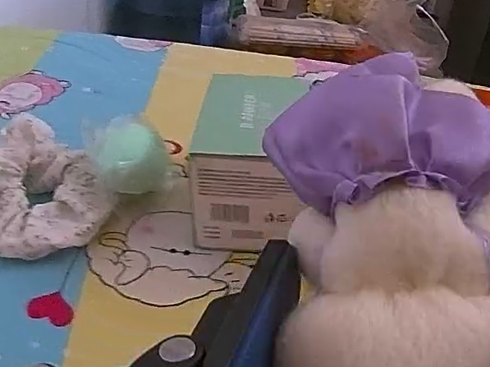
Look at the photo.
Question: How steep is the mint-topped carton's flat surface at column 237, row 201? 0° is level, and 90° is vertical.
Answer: 88 deg

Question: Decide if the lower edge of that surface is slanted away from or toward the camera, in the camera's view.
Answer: away

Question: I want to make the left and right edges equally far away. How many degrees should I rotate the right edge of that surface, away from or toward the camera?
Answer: turn it 6 deg away from the camera

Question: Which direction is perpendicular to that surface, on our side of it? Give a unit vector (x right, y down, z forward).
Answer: x=-0.07, y=0.59, z=-0.81

